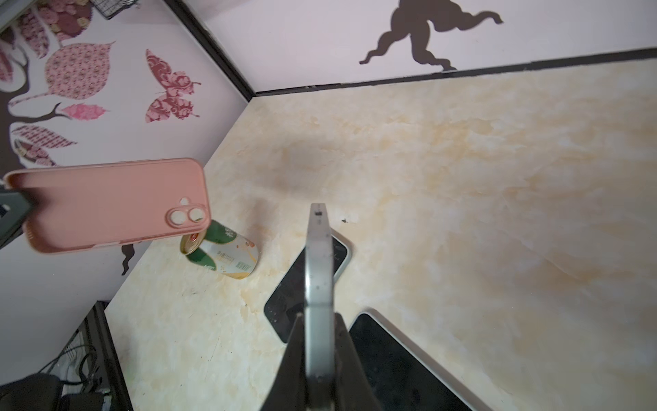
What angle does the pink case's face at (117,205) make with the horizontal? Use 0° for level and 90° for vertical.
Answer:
71°.
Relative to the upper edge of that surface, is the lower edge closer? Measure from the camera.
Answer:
No.
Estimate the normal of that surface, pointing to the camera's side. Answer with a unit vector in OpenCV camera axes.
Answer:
[0.38, 0.34, -0.86]
